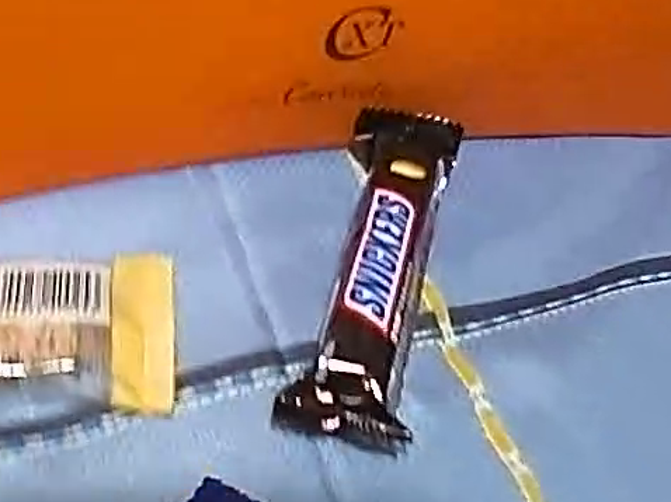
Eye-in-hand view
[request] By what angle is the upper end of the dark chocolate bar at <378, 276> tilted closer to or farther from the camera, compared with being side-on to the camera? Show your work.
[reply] Ends: upper <414, 112>; lower <343, 442>
Axis, lower to upper (right, down, forward): [0.18, -0.69, 0.70]
Result: 45° farther from the camera
